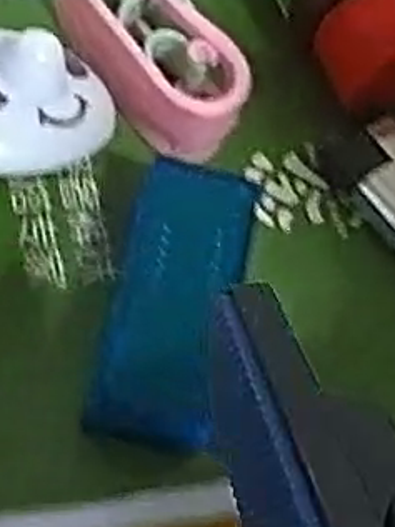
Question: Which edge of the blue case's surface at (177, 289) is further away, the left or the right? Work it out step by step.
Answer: Normal (right, down, forward): (0.25, -0.48, -0.84)
Result: right

